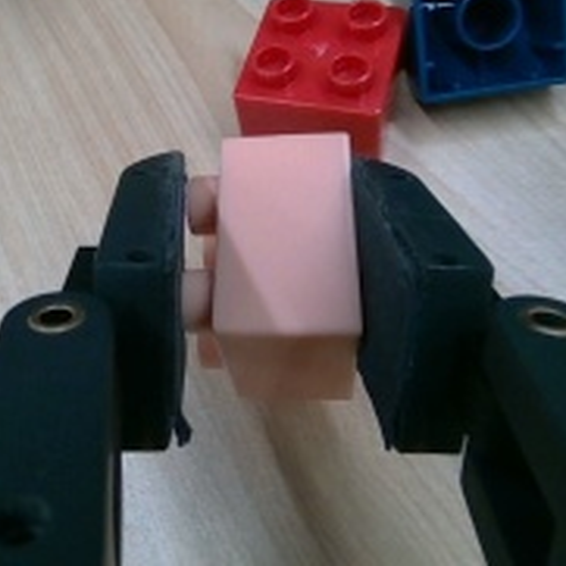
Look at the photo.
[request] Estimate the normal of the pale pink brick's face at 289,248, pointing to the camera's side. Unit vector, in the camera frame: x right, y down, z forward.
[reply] (-0.02, -0.36, -0.93)
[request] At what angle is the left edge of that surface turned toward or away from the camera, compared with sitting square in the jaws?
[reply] 7 degrees away from the camera
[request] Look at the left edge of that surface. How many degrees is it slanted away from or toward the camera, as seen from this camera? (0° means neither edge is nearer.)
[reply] 1 degree away from the camera
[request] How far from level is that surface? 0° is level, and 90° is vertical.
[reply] 7 degrees
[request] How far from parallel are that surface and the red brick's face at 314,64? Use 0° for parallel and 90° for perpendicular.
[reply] 5 degrees
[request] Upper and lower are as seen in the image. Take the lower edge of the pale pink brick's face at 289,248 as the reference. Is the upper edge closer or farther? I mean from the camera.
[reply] farther
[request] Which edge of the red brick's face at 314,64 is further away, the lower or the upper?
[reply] the upper edge
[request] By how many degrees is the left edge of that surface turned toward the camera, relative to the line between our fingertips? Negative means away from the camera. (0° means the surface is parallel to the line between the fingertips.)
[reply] -11
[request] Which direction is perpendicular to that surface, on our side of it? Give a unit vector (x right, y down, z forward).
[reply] (-0.08, -0.40, -0.91)
